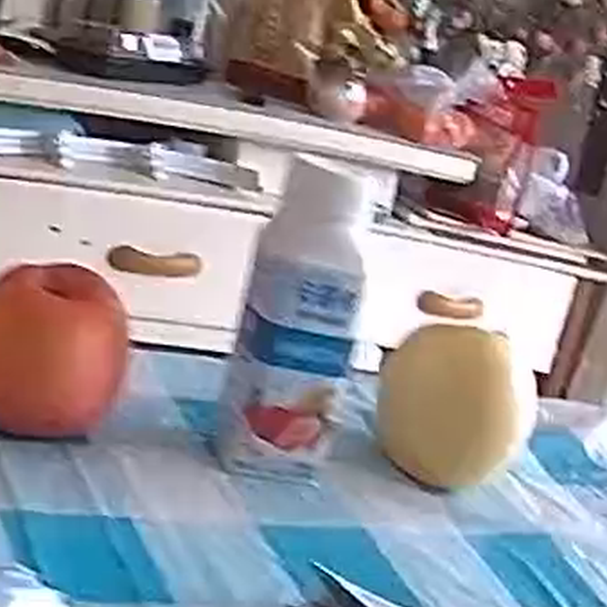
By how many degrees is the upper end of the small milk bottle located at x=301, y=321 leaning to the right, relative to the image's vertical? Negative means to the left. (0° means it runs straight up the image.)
12
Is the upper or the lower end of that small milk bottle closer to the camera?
Upper
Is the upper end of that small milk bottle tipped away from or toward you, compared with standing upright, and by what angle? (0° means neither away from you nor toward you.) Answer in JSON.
{"direction": "away", "degrees": 5}
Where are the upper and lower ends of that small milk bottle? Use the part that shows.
x=331, y=164 and x=262, y=477
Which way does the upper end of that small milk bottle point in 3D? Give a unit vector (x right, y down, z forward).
(0.23, -0.96, -0.18)
